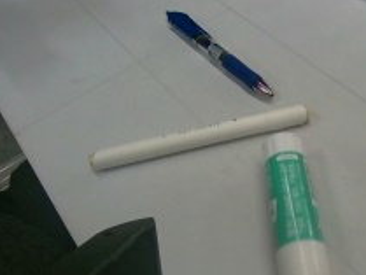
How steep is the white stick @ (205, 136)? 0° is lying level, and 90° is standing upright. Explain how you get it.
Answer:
Ends: left (90, 162); right (307, 112)
Axis, right to left (right, down, forward): (-0.94, 0.25, 0.25)
Up: (-0.35, -0.63, -0.69)
Result: 0°
